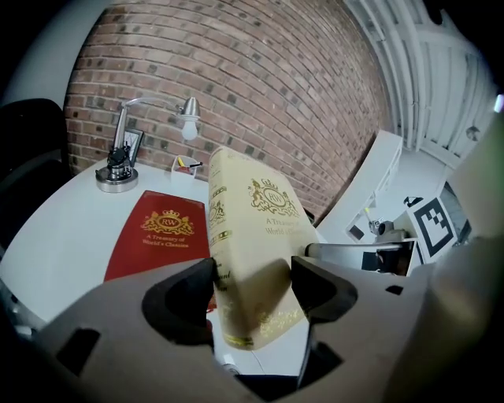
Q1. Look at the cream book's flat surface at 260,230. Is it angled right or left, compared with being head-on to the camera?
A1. Right.

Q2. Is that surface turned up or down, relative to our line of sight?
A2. Up.

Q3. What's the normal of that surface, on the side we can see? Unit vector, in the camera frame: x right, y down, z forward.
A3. x=0.57, y=-0.52, z=-0.64

